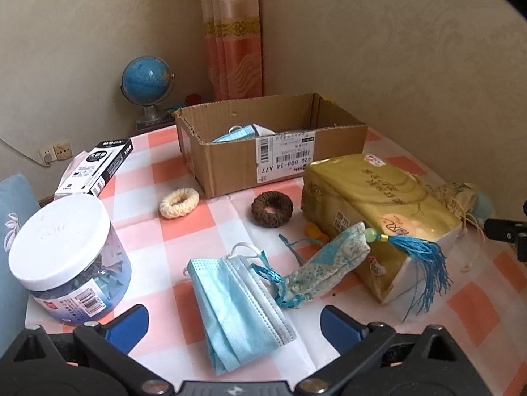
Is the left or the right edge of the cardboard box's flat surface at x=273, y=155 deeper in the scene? right
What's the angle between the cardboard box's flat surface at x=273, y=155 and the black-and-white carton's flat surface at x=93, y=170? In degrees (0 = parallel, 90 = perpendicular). 90°
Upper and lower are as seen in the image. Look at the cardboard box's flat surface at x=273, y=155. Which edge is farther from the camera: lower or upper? lower
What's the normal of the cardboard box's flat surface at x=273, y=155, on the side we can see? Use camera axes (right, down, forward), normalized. (0.42, 0.58, -0.70)
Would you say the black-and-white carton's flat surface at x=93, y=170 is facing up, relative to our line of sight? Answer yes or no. yes
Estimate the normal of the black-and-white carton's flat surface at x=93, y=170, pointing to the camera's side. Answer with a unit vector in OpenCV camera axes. (0.05, -0.79, -0.62)
